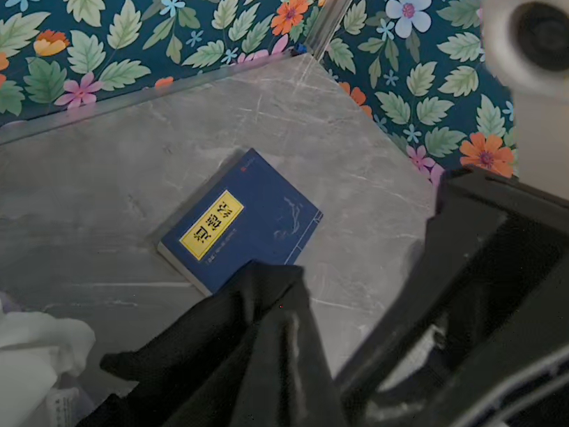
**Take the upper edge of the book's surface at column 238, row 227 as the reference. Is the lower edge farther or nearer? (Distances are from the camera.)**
Nearer.

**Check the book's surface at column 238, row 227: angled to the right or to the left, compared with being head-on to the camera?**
To the right.

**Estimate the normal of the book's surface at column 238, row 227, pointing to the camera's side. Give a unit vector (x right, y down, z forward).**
[0.42, -0.50, -0.76]

